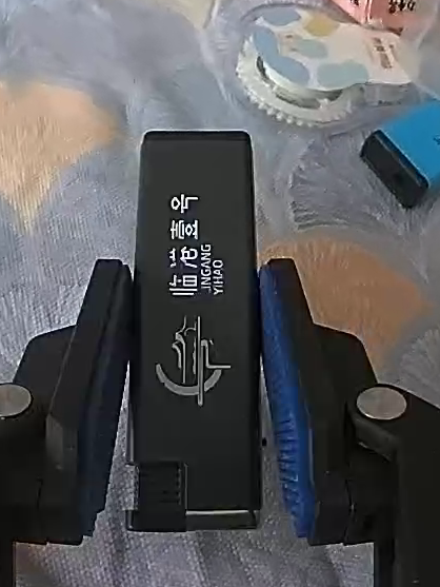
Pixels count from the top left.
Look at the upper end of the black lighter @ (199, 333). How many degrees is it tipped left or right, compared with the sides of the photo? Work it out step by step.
Ends: upper (202, 130); lower (194, 533)
Result: right by 1 degree
